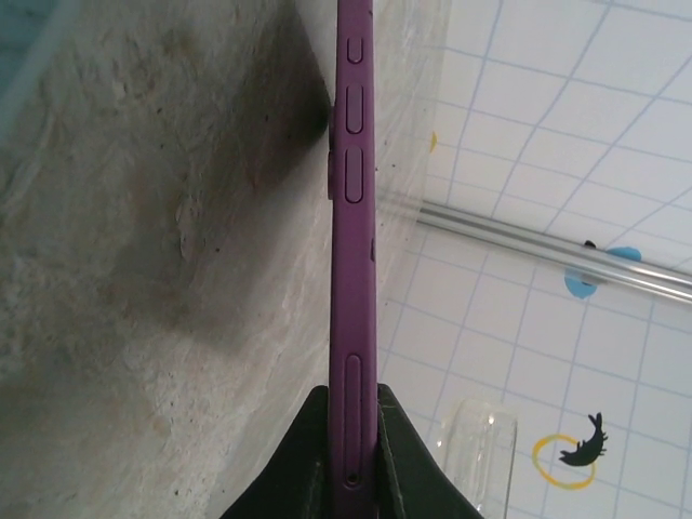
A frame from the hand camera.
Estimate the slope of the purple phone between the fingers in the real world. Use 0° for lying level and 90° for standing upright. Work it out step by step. Ends: lower [353, 518]; upper [353, 0]
Axis, upper to lower (right, down, forward): (-0.01, 0.96, -0.29)
Up: (0.93, 0.30, -0.22)
Result: 20°
